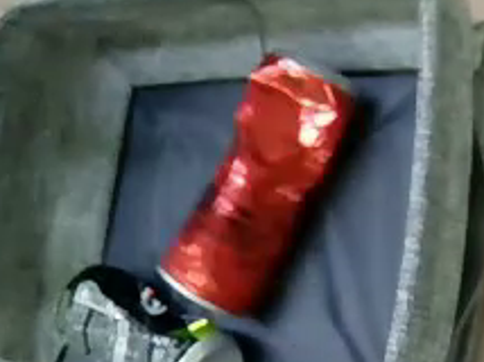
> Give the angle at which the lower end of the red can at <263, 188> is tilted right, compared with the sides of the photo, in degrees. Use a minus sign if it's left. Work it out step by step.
Ends: lower <206, 307>; upper <316, 66>
Result: -25
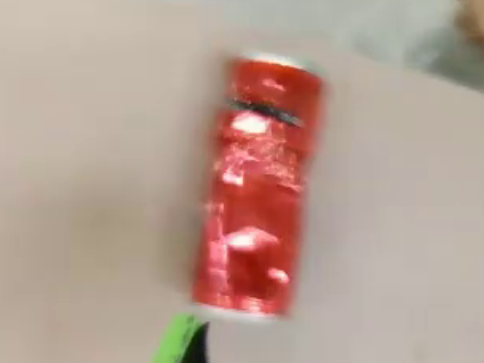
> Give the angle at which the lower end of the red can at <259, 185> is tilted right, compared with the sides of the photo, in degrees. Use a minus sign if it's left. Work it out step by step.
Ends: lower <241, 315>; upper <280, 56>
Result: -8
